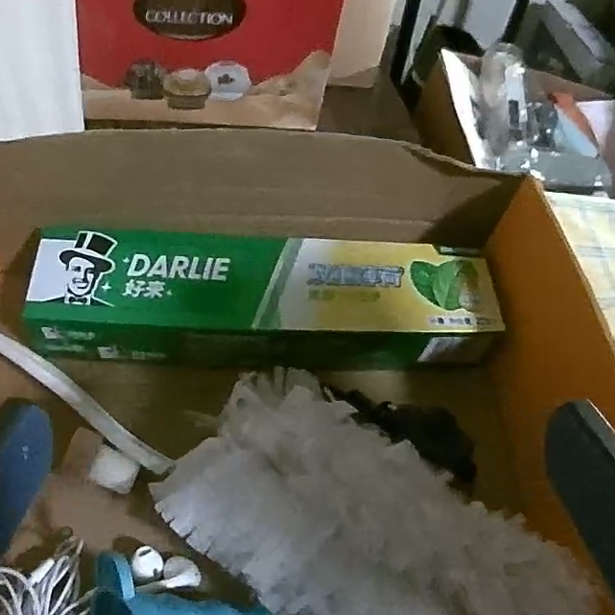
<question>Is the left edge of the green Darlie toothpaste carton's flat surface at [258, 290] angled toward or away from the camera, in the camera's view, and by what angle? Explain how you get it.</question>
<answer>Normal (right, down, forward): (0.16, -0.52, -0.84)
Result: 6 deg toward</answer>
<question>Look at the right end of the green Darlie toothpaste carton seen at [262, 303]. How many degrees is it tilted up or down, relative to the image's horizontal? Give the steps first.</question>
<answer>Ends: right [502, 310]; left [23, 289]
Result: 3 deg down</answer>
